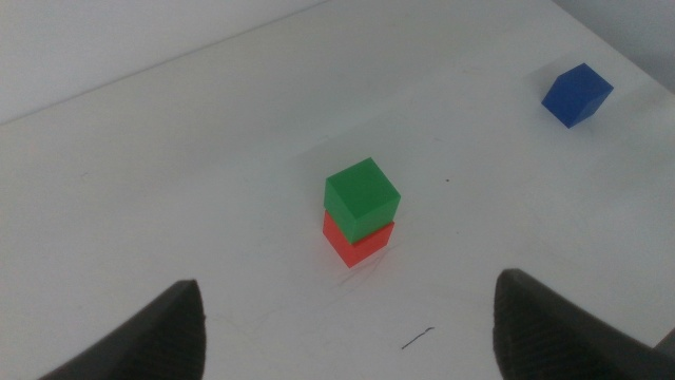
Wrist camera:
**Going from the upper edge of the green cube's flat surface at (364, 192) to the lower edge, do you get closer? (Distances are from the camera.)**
yes

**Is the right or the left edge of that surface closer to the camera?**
the left edge

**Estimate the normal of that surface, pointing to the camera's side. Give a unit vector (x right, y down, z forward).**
x=0.08, y=-0.48, z=-0.88

